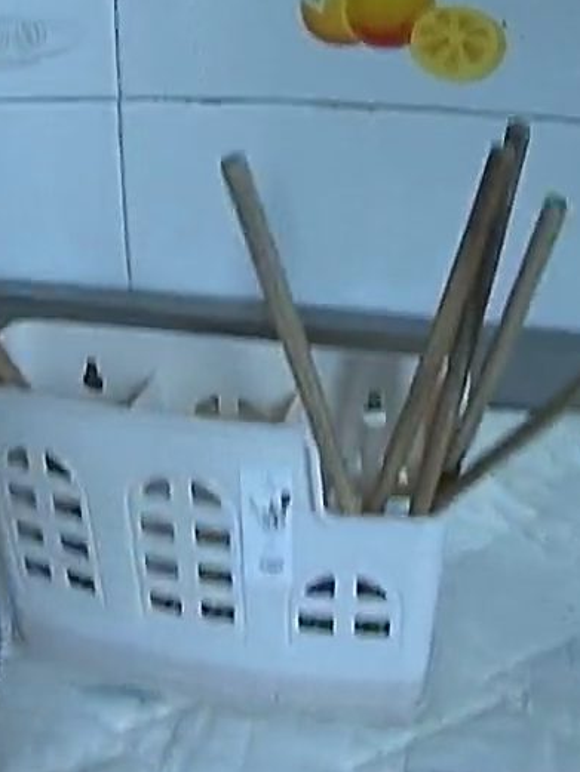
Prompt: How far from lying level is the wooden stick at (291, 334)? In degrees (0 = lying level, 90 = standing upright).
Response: 71°

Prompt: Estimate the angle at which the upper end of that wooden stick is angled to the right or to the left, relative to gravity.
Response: 15° to the left

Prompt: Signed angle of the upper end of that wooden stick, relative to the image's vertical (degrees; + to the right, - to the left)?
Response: -19

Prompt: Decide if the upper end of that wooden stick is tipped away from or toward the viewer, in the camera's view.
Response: toward the viewer

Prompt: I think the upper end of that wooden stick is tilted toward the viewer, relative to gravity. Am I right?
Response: yes

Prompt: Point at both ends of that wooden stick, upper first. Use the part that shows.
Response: (230, 154) and (353, 513)

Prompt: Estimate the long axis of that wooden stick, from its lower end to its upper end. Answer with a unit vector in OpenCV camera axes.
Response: x=-0.27, y=-0.74, z=-0.62

